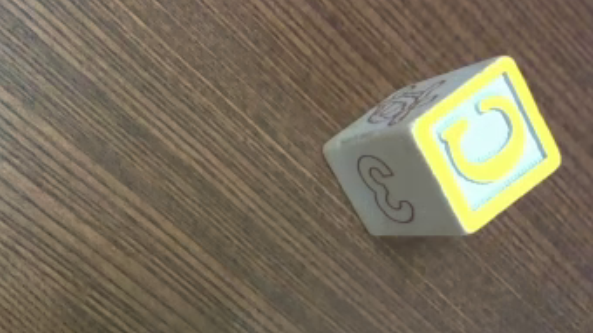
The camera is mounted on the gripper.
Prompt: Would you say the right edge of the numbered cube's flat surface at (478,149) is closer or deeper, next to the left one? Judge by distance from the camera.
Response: deeper

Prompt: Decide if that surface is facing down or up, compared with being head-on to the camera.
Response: up

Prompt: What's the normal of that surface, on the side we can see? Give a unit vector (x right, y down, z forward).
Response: x=0.48, y=-0.15, z=-0.86

